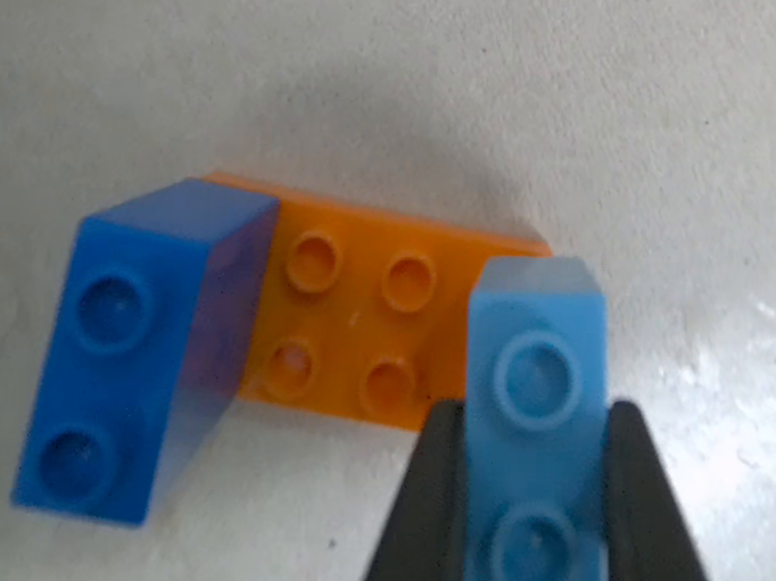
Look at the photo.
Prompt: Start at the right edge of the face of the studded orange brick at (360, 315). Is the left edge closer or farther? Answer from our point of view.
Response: Farther.

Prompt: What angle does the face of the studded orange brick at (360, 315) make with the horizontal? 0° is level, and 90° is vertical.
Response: 3 deg.

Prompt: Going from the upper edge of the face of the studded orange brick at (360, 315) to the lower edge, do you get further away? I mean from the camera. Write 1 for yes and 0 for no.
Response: 1

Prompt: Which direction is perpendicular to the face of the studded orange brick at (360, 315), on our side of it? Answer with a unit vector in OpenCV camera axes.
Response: (-0.15, 0.20, -0.97)

